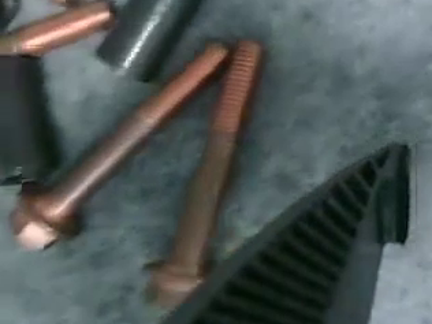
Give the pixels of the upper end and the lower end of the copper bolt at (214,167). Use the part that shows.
(252,41) and (172,308)

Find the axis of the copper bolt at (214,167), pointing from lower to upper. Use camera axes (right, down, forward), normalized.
(0.24, -0.97, -0.02)

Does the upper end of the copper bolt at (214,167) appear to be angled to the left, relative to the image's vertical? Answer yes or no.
No.

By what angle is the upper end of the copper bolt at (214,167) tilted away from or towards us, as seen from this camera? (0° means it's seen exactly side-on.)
1° towards us.

